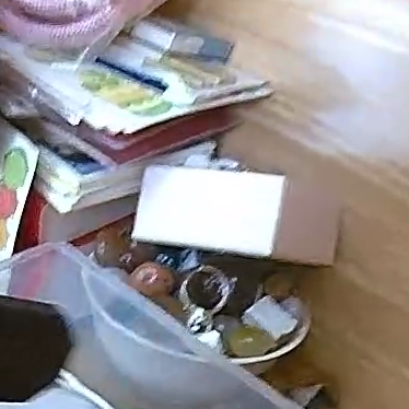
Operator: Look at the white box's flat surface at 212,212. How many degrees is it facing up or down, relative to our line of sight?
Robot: up by 5°
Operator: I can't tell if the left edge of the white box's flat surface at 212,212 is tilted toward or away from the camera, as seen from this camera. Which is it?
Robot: away from the camera
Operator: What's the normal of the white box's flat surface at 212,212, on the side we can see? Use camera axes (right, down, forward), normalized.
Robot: (-0.52, -0.08, -0.85)
